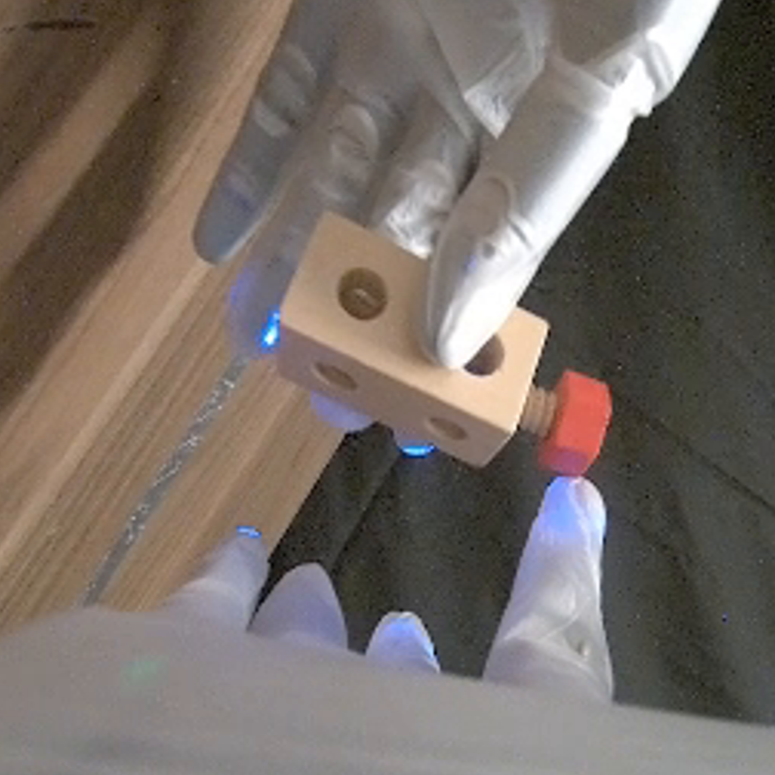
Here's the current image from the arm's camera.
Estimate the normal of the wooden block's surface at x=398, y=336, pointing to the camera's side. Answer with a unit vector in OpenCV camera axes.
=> (0.10, -0.33, -0.94)
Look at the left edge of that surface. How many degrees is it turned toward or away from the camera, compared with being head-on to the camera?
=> Toward by 7°
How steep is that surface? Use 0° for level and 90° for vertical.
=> 82°
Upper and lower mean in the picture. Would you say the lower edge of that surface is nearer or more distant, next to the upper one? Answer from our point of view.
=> Nearer
